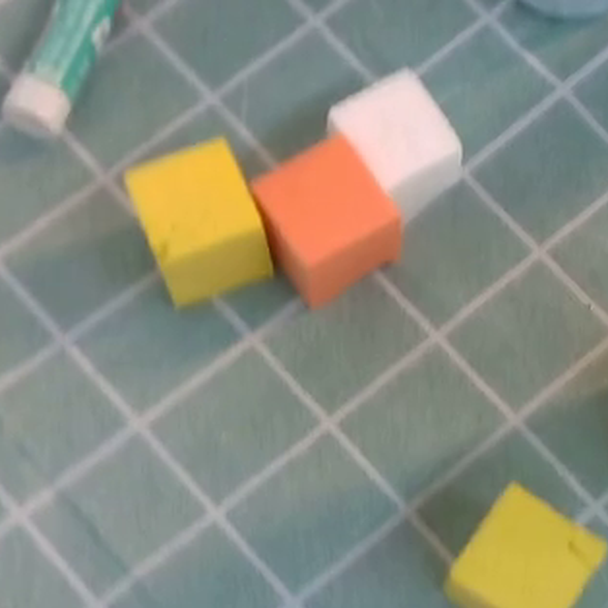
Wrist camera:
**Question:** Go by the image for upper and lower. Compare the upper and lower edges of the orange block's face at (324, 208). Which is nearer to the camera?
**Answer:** The lower edge.

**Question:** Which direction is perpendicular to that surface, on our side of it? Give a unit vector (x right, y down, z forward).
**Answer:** x=-0.05, y=-0.39, z=-0.92

